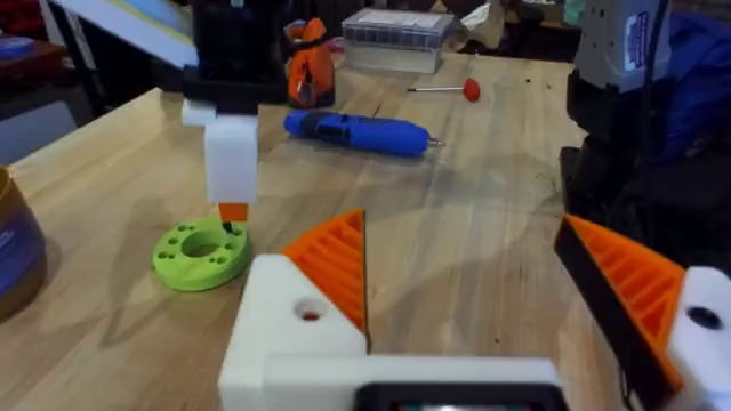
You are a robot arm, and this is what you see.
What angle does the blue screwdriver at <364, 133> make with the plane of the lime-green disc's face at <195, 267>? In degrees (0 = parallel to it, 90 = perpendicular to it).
0 deg

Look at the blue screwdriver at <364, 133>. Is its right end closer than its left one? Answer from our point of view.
yes

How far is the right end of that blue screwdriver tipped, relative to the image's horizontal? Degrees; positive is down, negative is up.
10

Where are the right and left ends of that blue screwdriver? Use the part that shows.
<443, 146> and <285, 119>

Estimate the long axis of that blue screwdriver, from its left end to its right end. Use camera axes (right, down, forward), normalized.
(0.93, 0.22, -0.31)

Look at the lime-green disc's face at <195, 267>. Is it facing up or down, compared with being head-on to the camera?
up

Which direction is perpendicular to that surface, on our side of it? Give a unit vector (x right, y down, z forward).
(-0.01, -0.79, -0.61)

